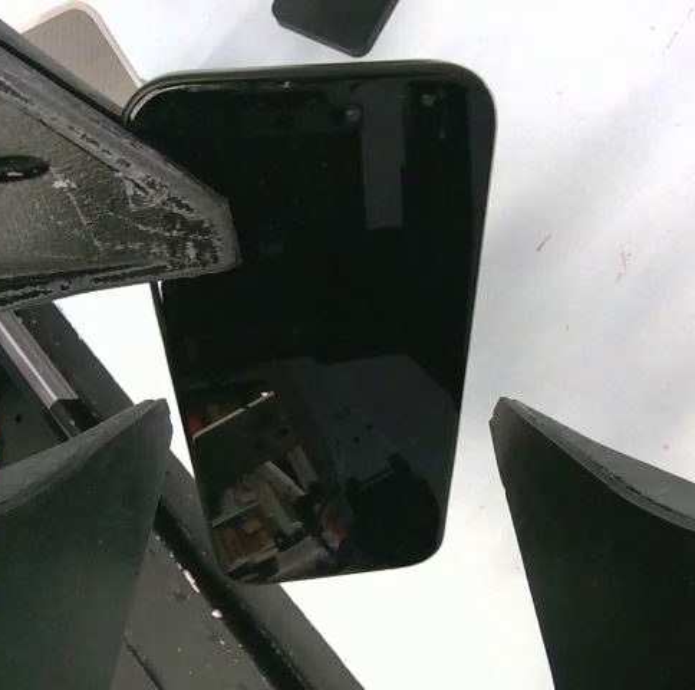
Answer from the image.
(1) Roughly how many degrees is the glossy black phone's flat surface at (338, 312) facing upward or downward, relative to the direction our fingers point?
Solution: Up by 21 degrees.
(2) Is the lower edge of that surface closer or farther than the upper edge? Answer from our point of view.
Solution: Farther.
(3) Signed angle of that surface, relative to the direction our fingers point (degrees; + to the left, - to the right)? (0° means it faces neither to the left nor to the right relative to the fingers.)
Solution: -6
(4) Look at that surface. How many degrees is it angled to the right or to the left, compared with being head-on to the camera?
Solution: Right by 7 degrees.
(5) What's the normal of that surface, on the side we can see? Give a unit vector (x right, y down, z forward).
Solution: x=0.12, y=0.48, z=-0.87
